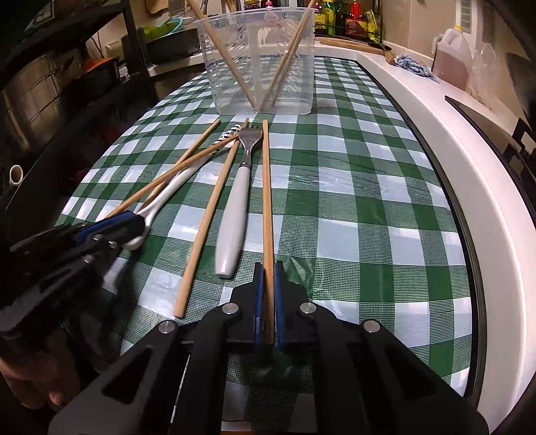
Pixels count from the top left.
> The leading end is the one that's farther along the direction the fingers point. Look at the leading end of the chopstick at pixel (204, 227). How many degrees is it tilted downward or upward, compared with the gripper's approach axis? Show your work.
Ends: upper (239, 139); lower (177, 317)
Axis, lower to upper (right, down, forward): x=0.13, y=-0.81, z=0.58
Fingers: x=0.00, y=-0.25, z=0.97
Result: Up by 40 degrees.
